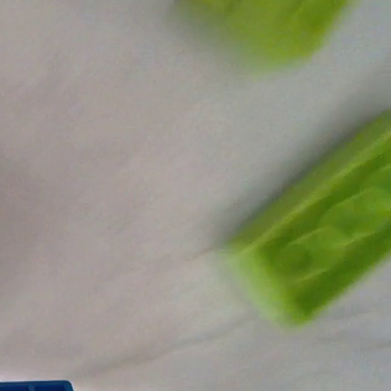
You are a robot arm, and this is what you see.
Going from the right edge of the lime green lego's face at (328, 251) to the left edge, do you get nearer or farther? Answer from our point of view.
nearer

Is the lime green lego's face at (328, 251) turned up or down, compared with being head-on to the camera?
down

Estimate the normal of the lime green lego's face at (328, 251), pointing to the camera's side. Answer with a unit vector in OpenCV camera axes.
(0.47, 0.13, -0.87)

